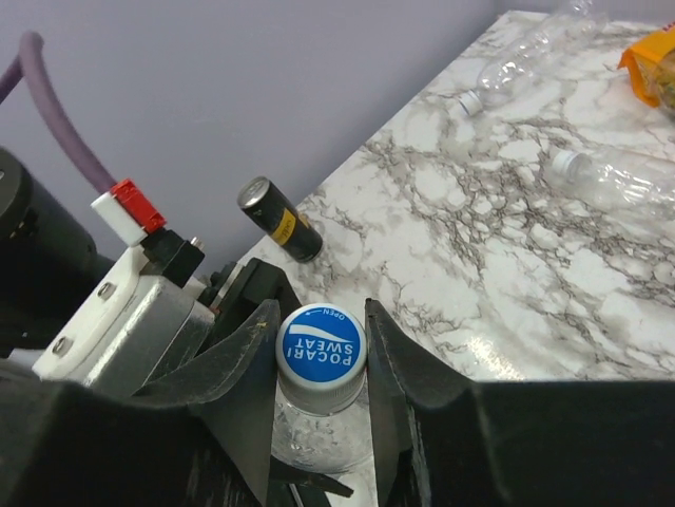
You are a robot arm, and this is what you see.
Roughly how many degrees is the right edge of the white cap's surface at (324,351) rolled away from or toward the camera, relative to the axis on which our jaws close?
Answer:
5° away from the camera.
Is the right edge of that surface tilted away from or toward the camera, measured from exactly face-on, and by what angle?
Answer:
3° away from the camera.
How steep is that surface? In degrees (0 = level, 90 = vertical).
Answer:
36°.
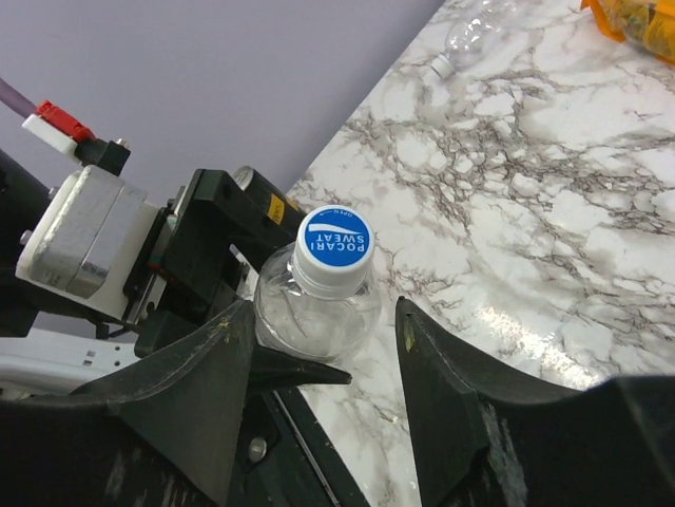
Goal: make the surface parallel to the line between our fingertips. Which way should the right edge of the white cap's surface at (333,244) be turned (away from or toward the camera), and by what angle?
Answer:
Turn it 9° toward the camera.
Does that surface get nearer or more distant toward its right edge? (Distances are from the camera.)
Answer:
More distant.
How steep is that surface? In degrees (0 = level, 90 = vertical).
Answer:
45°.
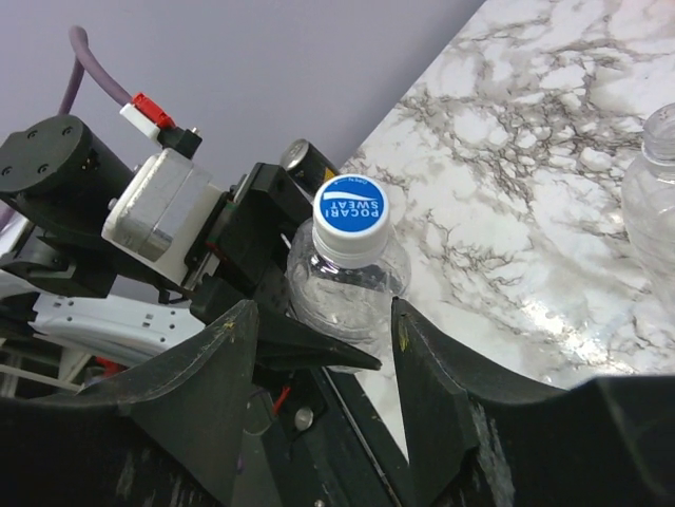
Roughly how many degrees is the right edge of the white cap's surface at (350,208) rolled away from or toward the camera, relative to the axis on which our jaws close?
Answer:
2° away from the camera.
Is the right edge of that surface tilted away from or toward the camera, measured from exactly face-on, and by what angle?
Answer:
4° away from the camera.
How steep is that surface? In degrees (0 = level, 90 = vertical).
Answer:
43°.
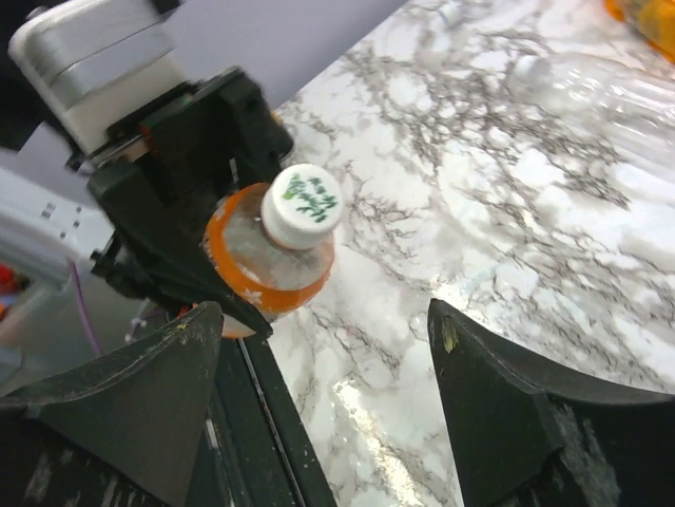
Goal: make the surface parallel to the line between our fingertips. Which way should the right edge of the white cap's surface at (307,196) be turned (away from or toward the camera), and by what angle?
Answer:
Turn it 20° toward the camera.
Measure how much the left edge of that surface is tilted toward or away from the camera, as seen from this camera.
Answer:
17° toward the camera.
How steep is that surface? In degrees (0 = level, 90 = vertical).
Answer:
48°.
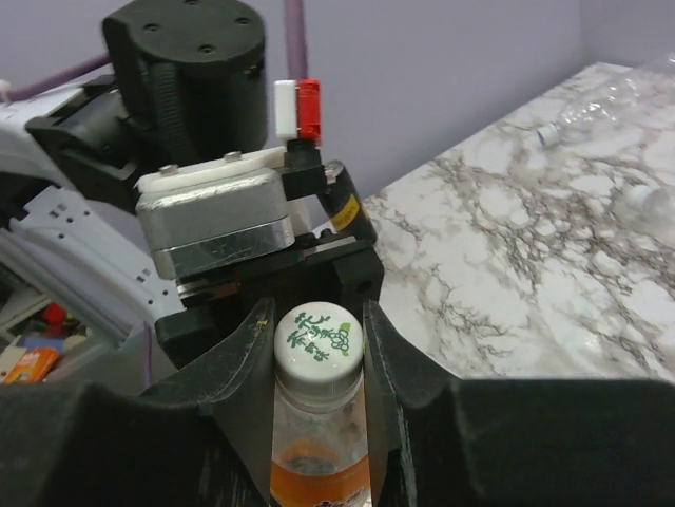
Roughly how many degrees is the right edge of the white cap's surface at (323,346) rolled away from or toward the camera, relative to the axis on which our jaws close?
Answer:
3° away from the camera.
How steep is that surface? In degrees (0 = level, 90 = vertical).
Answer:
28°.
